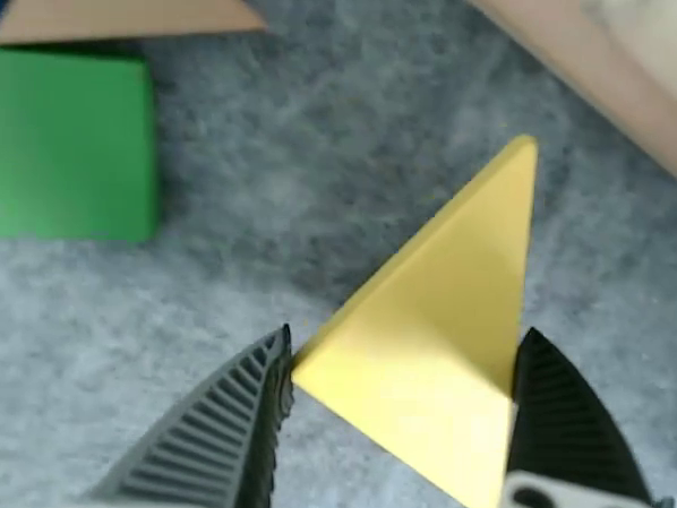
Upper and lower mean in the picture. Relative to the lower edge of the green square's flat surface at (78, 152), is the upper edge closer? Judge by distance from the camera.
yes

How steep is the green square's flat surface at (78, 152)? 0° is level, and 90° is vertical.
1°

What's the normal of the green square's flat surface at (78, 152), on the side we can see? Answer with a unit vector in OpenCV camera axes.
(0.13, 0.42, -0.90)

